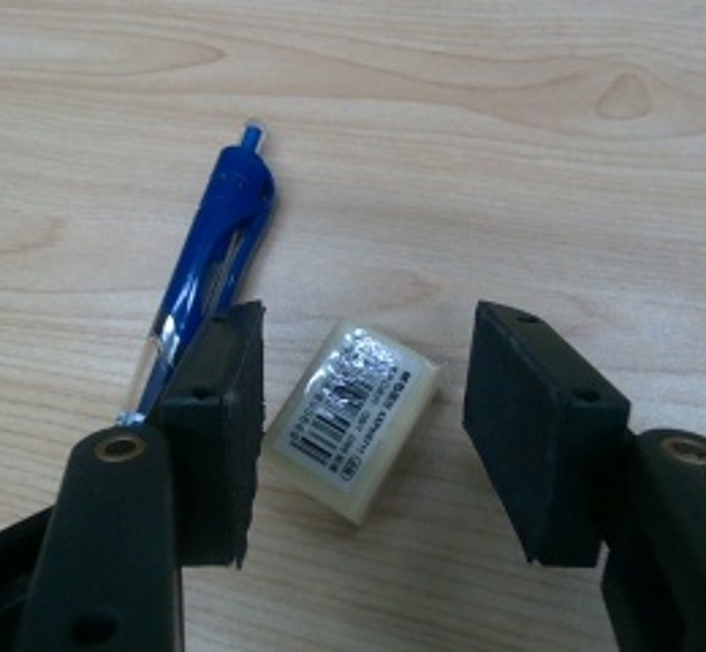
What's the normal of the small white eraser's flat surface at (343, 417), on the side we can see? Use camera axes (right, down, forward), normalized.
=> x=-0.02, y=-0.37, z=-0.93
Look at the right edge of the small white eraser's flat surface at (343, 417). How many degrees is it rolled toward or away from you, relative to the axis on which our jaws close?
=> 6° toward
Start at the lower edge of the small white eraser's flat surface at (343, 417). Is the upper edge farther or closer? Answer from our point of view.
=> farther
